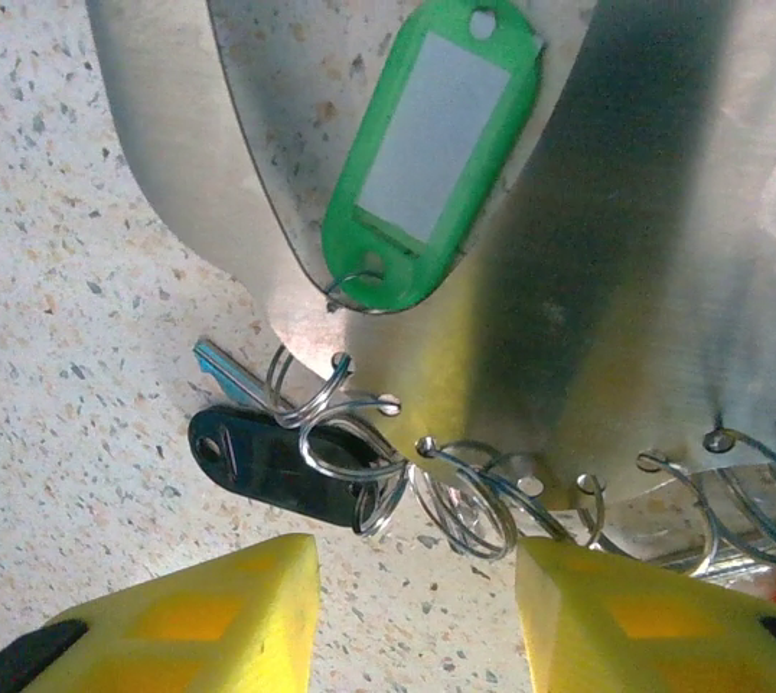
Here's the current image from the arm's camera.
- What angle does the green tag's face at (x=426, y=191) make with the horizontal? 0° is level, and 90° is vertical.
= 4 deg
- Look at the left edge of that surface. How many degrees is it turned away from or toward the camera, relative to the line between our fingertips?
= 23 deg away
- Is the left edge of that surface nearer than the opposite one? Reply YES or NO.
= NO
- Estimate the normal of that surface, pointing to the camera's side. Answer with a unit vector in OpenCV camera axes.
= x=-0.43, y=0.28, z=-0.86
